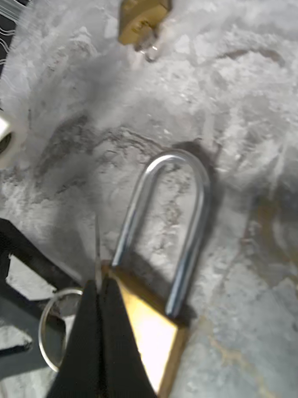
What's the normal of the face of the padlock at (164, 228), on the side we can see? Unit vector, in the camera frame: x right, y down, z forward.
[-0.70, -0.18, -0.69]
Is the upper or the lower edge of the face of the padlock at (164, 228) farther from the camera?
Upper.
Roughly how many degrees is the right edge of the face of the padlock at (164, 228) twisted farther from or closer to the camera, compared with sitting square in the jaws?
Closer by 53°.
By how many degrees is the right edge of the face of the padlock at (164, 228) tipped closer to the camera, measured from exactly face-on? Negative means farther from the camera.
42
